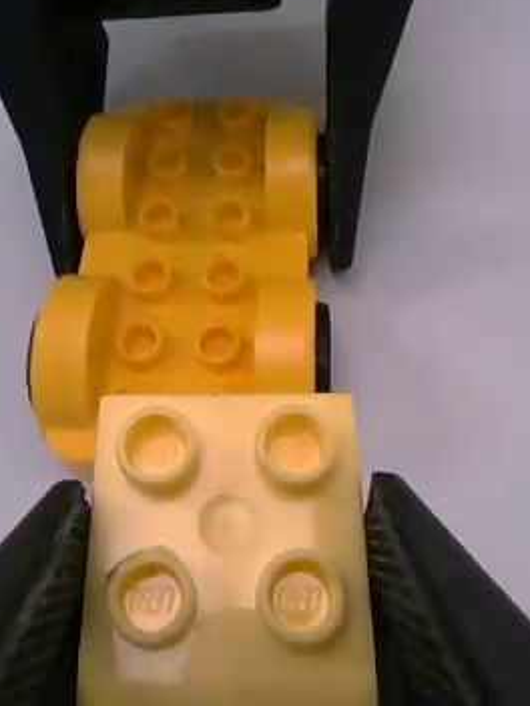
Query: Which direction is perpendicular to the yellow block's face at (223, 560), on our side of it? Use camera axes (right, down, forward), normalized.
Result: (0.02, -0.39, -0.92)
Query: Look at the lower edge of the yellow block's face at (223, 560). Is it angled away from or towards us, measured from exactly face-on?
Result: towards
